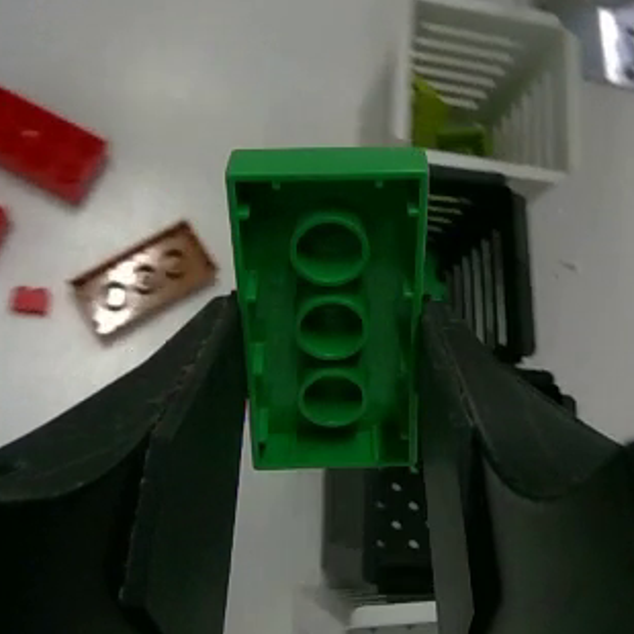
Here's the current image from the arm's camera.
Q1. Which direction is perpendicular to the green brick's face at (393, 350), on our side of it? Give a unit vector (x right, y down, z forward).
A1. x=-0.04, y=0.52, z=-0.85

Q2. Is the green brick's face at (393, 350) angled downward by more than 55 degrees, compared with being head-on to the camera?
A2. no

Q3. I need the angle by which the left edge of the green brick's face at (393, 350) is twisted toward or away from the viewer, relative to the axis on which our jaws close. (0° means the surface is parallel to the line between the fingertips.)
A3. toward by 1 degree

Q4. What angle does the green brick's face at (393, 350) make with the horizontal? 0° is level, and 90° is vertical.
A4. 46 degrees

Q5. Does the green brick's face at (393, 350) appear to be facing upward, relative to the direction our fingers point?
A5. yes

